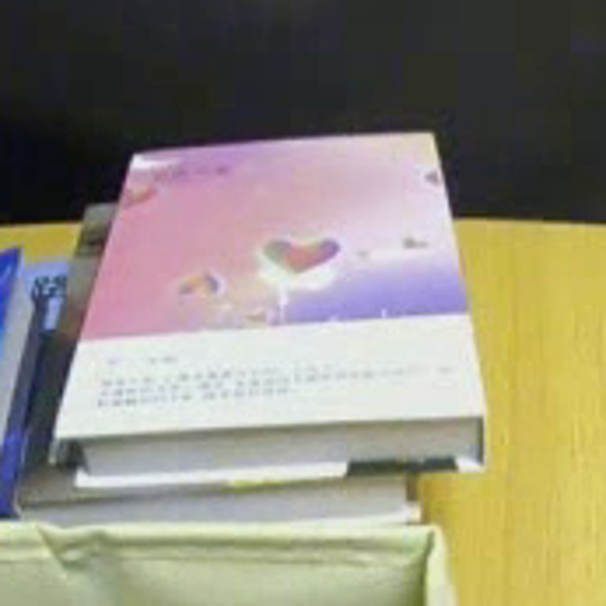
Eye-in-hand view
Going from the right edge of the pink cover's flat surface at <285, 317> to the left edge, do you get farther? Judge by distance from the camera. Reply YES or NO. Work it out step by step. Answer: Normal (right, down, forward): x=-0.09, y=-0.81, z=-0.59
Result: YES
